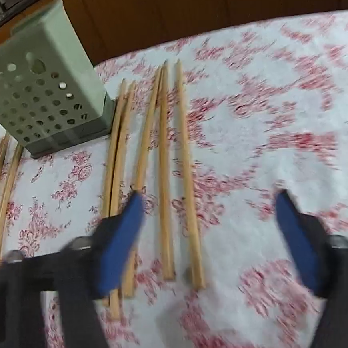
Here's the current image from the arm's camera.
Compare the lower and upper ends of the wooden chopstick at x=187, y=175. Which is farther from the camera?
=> The upper end
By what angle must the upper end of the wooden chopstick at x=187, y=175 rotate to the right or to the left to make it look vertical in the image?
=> Turn it to the right by 5°
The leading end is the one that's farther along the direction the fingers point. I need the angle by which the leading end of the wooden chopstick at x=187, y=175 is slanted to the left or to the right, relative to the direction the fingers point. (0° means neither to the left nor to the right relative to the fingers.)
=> To the left by 9°
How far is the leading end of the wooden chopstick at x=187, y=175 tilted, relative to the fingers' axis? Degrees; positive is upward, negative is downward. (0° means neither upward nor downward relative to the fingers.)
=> 33
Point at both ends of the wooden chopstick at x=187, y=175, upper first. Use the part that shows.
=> x=179, y=60 and x=200, y=289
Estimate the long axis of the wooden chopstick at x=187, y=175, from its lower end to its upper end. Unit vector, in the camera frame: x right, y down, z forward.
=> [-0.04, -0.84, 0.55]
